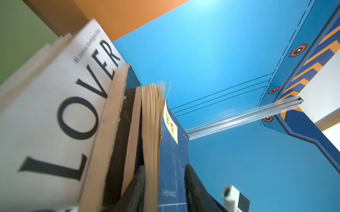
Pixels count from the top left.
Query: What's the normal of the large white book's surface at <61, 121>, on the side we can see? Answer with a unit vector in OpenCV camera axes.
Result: [0.94, -0.28, -0.20]
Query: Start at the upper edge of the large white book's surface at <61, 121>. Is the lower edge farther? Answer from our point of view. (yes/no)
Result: no
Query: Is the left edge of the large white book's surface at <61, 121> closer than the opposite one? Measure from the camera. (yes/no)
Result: yes
